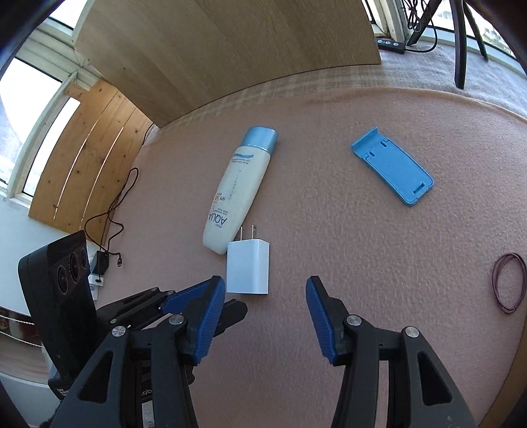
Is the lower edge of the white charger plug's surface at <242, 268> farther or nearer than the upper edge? Nearer.
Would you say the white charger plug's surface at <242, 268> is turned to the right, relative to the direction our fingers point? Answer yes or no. No.
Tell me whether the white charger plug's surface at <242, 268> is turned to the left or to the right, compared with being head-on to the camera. Left.
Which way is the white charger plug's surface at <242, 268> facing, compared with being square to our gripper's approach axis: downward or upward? Up.
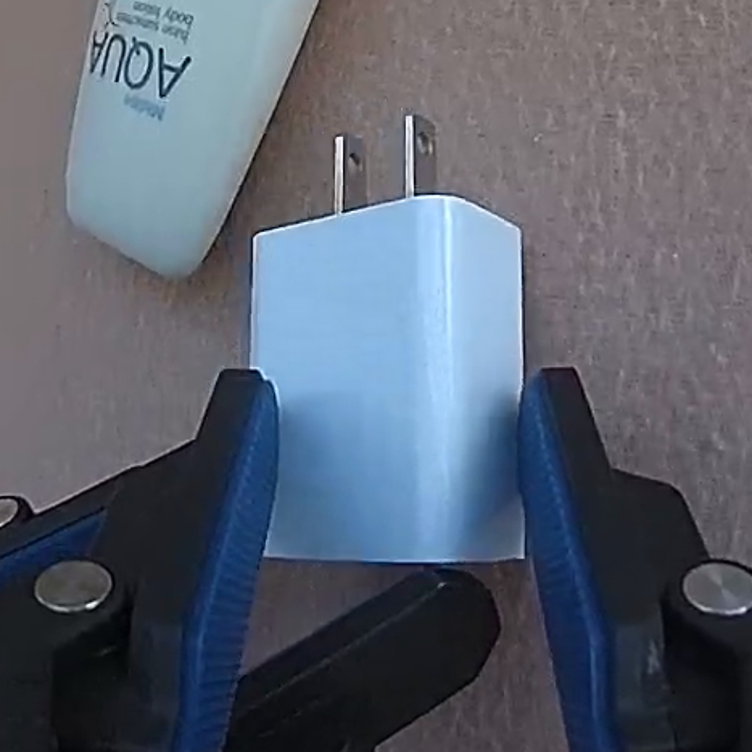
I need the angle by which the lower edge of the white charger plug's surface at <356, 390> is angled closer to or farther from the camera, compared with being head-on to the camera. 0°.
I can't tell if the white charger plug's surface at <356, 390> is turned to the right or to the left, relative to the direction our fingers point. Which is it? Left.
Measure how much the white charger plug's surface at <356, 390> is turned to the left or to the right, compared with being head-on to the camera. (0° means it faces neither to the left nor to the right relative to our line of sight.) 35° left.
